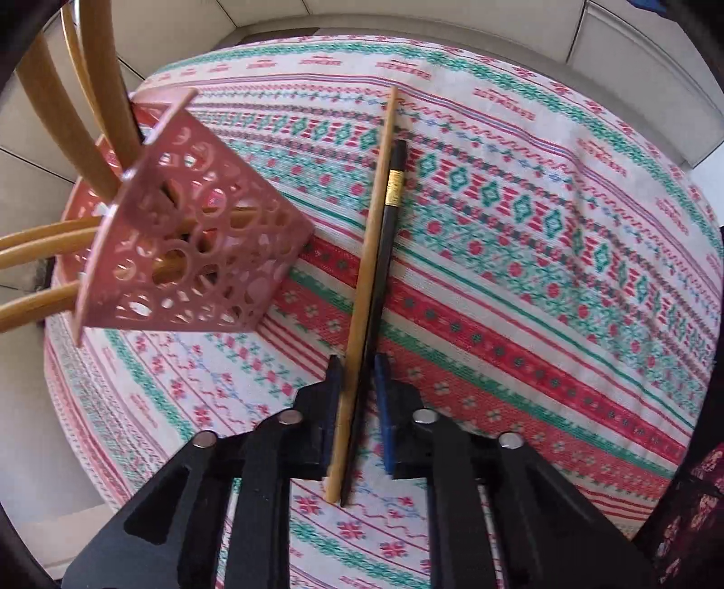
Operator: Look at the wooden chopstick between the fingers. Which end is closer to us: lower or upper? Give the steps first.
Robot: Ends: lower (334, 503); upper (393, 86)
Axis, upper to lower (right, down, forward): (-0.14, 0.98, -0.12)
Result: lower
